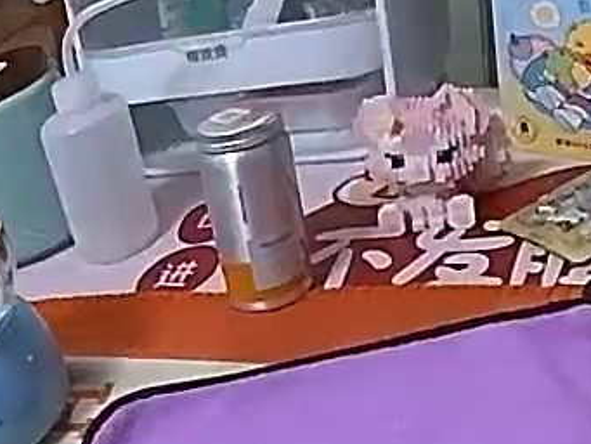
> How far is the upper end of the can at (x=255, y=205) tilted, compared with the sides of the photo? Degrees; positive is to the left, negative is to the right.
11
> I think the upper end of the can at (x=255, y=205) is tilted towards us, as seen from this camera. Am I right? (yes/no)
yes
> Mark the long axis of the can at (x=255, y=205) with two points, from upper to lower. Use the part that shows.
(x=236, y=104) and (x=276, y=307)
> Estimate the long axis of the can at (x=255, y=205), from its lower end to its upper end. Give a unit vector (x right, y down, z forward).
[-0.20, -0.92, -0.35]
